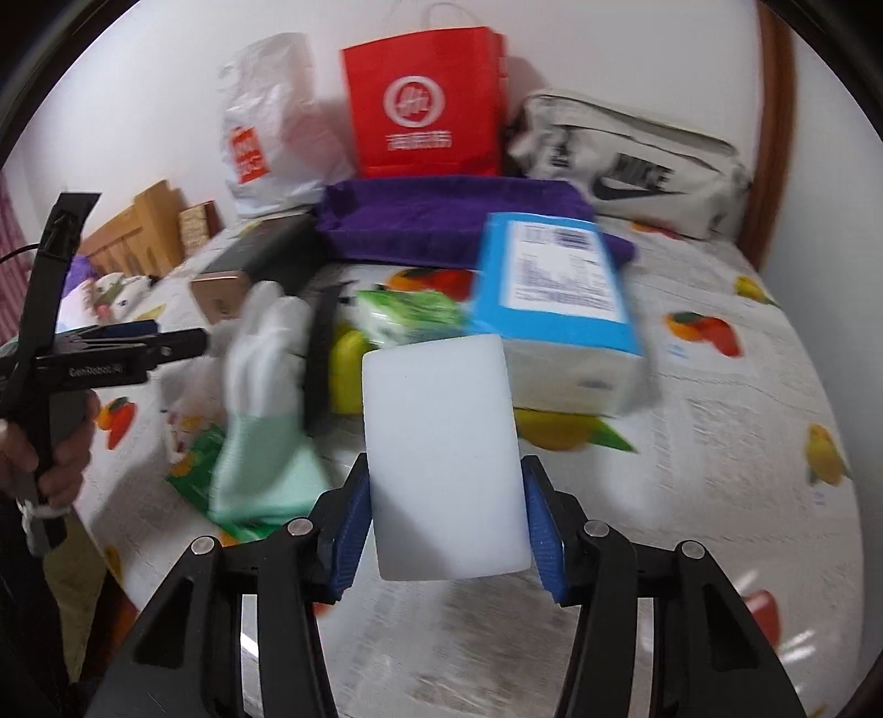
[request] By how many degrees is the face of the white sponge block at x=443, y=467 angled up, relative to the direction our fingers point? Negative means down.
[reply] 32
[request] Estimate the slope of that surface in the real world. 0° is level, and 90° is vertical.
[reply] 25 degrees
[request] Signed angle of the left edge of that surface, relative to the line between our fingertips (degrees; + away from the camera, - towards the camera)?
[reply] 5
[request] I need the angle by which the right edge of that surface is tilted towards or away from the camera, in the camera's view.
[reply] Towards by 6 degrees
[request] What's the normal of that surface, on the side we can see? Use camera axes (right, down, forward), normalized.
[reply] x=-0.11, y=-0.34, z=-0.93
